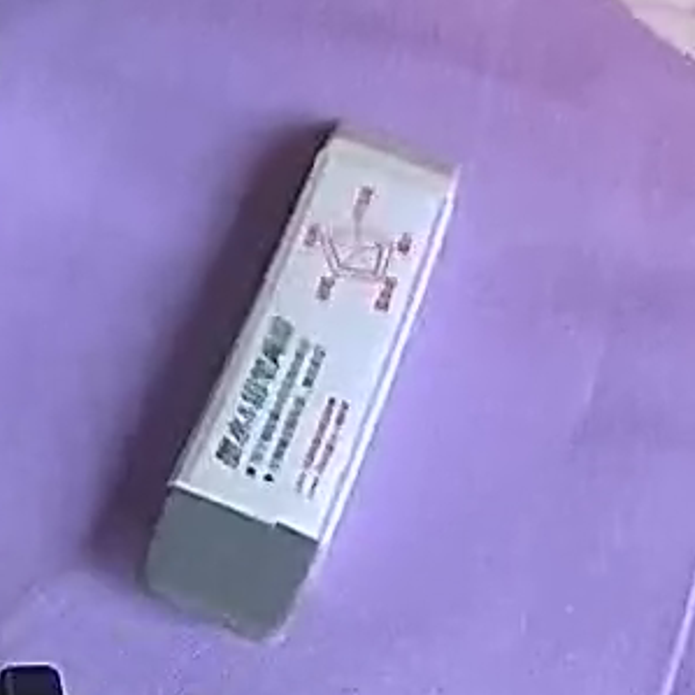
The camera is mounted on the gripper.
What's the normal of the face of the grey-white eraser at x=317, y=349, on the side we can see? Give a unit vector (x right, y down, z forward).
(0.22, -0.50, -0.84)

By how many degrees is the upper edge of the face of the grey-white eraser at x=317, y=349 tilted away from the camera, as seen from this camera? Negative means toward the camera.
31

